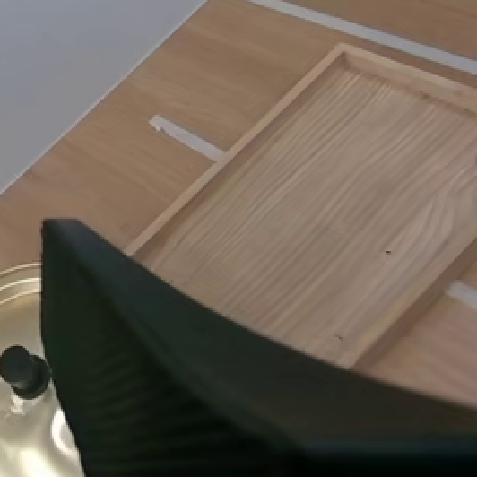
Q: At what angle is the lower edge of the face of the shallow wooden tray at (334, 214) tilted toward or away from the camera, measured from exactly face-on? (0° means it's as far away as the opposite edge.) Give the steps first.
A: Normal (right, down, forward): (-0.16, -0.49, -0.86)
Result: 31 degrees toward the camera
